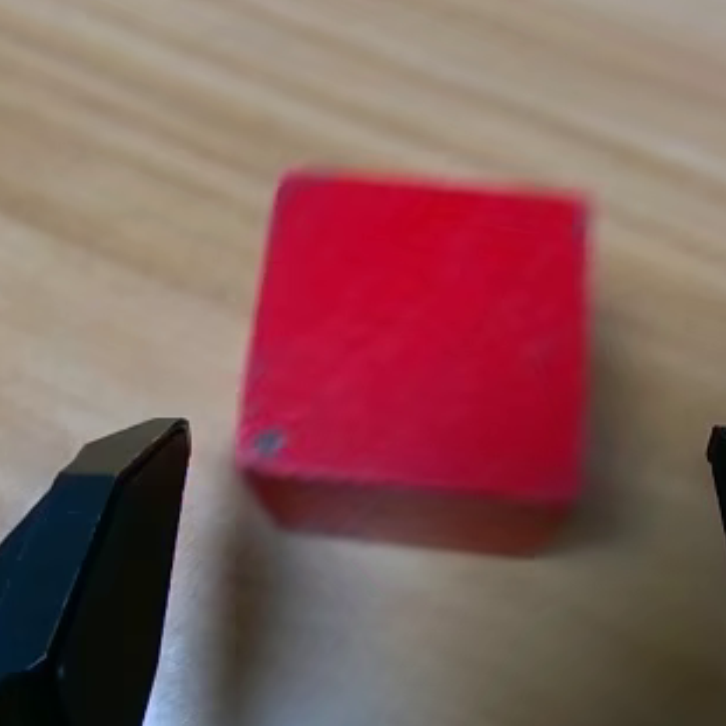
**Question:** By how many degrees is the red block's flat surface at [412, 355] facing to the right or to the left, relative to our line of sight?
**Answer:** Left by 1°.

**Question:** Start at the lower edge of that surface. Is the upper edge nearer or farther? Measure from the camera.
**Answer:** Farther.

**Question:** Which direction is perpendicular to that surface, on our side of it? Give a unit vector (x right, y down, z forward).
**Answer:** x=-0.06, y=-0.40, z=-0.92

